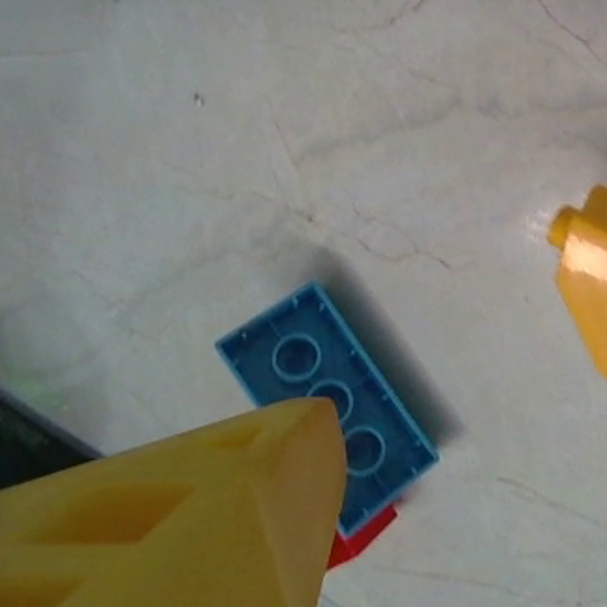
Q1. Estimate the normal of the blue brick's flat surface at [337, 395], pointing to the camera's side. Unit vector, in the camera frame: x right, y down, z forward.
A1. x=-0.03, y=-0.16, z=-0.99

